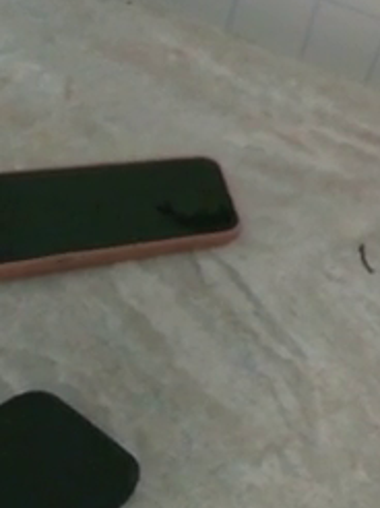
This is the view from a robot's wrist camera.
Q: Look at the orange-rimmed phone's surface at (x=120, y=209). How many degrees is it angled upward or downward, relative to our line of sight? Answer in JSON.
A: {"direction": "up", "degrees": 45}
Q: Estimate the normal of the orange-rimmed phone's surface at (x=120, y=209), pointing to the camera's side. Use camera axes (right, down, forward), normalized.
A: (0.11, -0.67, -0.74)
